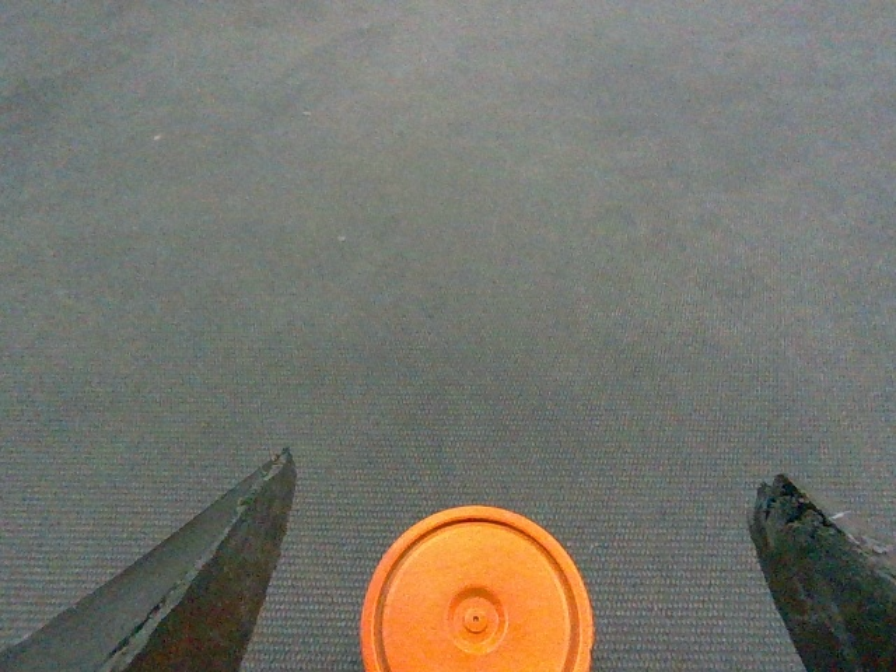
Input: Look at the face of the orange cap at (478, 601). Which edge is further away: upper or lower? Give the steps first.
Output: Normal (right, down, forward): [-0.02, -0.59, -0.81]
Result: upper
